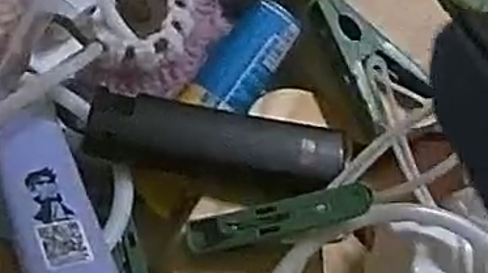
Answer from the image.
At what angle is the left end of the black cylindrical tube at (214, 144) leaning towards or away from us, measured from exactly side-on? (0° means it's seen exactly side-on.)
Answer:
Towards by 5 degrees
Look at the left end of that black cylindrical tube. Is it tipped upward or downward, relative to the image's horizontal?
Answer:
Up
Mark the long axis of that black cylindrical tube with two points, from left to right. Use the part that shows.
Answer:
(80, 119) and (348, 164)
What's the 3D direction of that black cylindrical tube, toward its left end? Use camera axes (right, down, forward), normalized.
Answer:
[-0.98, -0.18, -0.13]
